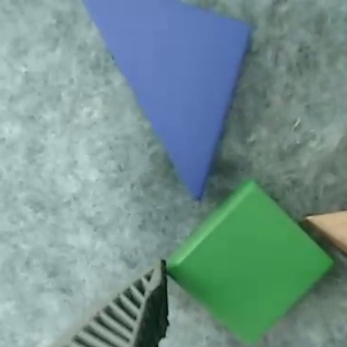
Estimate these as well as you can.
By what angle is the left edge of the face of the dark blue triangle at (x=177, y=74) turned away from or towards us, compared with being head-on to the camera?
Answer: away by 3°
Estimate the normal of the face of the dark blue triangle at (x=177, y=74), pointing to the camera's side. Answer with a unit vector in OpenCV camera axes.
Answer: x=-0.07, y=0.10, z=-0.99
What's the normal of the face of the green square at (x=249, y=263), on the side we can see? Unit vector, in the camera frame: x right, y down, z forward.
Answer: x=-0.04, y=0.09, z=-1.00
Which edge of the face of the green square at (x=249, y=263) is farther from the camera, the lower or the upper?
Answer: lower
